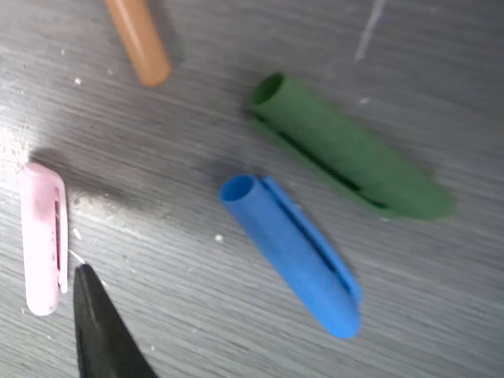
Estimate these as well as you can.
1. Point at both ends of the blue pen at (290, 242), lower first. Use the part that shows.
(364, 331) and (234, 176)
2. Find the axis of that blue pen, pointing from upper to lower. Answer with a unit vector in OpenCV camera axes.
x=0.49, y=0.66, z=0.57
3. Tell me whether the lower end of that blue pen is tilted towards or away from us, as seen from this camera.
Away
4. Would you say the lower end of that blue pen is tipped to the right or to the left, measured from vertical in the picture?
Right
